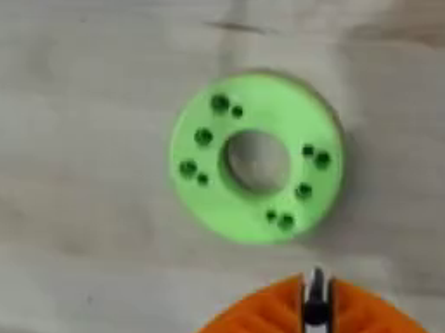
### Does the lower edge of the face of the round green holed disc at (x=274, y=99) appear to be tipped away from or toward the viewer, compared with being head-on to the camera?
away

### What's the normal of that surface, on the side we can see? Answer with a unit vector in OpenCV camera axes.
(-0.19, 0.25, -0.95)

